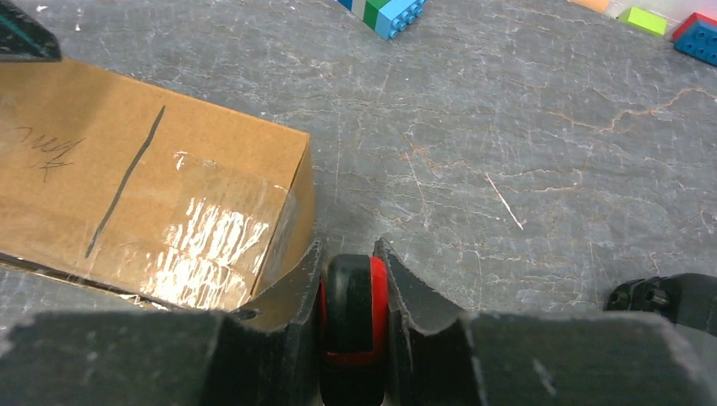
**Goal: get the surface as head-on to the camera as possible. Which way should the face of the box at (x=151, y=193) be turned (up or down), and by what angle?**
turn it 19 degrees down

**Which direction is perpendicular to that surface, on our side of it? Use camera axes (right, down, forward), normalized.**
(0.09, -0.27, -0.96)

